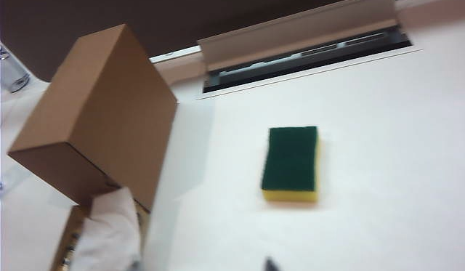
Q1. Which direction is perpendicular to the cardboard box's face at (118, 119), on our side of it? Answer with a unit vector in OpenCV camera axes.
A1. x=0.93, y=-0.20, z=-0.32

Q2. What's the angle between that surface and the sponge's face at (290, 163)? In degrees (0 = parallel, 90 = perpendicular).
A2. 86°

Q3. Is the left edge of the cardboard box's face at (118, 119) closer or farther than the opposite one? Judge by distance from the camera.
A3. closer

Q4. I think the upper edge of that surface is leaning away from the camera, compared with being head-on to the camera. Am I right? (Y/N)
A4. Y

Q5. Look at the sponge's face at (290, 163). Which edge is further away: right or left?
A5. the left edge

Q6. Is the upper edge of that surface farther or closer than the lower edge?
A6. farther

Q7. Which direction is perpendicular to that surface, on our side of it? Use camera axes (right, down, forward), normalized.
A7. x=-0.30, y=-0.63, z=-0.71

